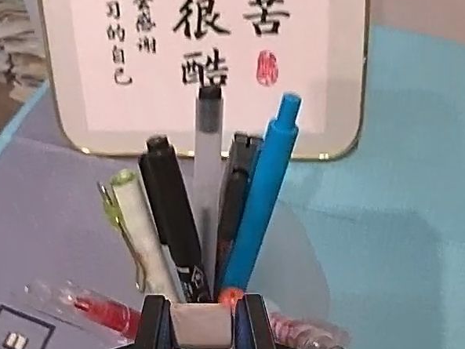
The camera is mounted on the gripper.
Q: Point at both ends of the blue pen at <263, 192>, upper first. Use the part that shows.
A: <293, 93> and <231, 291>
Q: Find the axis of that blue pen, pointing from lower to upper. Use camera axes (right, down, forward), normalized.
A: [0.23, -0.84, -0.49]
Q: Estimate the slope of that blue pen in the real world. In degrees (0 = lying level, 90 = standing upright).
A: 61°
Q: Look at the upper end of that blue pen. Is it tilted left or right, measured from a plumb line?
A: Right
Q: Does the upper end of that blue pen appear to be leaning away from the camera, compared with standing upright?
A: Yes
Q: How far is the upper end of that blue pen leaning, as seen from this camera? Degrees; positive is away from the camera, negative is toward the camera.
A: -32
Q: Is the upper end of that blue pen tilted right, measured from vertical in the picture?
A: Yes
